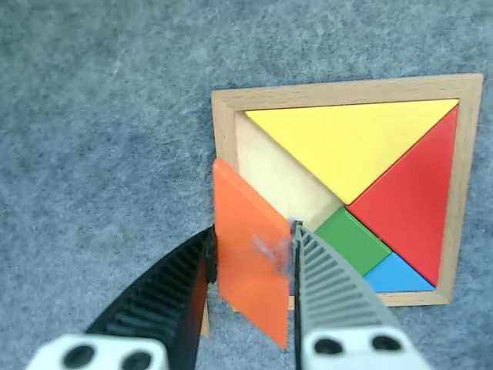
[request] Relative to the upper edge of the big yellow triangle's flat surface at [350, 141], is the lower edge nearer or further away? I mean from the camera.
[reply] Further away
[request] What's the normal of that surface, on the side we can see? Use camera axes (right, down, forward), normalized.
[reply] [-0.03, 0.30, -0.95]
